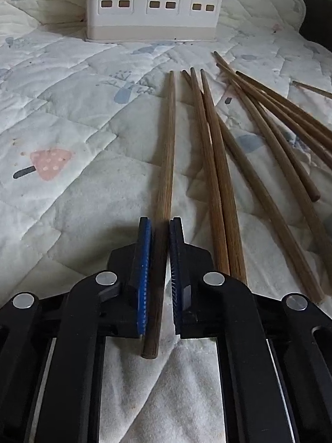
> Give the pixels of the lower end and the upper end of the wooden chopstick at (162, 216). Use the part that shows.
(149, 358) and (174, 71)
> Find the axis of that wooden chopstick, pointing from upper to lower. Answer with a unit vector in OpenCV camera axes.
(-0.06, 0.82, -0.57)
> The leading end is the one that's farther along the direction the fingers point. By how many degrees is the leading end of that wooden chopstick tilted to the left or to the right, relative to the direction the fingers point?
5° right
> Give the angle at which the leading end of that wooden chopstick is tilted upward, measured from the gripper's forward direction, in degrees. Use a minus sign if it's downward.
27
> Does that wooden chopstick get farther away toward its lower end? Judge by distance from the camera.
no
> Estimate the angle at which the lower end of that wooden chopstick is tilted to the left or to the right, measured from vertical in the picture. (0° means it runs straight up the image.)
5° left
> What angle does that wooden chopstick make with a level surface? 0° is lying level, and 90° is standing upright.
0°
